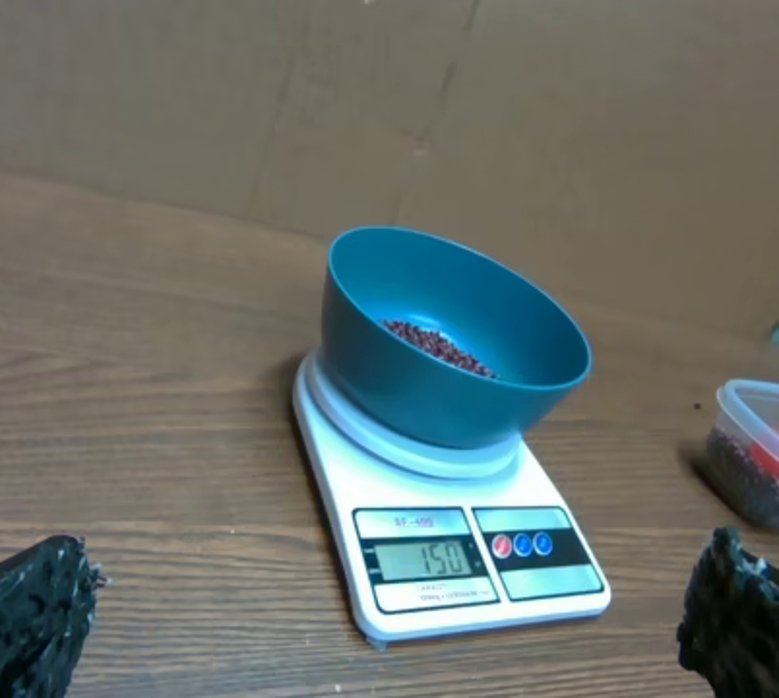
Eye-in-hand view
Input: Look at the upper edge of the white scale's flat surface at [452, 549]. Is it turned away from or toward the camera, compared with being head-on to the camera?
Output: Away from the camera
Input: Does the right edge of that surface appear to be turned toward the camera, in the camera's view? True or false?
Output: False
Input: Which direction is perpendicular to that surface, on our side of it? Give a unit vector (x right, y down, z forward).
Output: (0.39, -0.73, -0.56)
